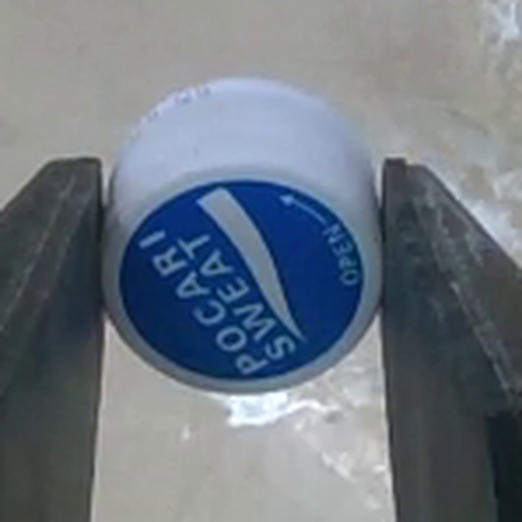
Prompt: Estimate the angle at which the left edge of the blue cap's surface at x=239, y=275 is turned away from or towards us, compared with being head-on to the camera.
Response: Towards by 3°.

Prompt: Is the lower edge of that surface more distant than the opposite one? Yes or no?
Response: Yes.

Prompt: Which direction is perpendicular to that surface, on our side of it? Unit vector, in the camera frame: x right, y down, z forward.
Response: x=0.06, y=0.49, z=-0.87

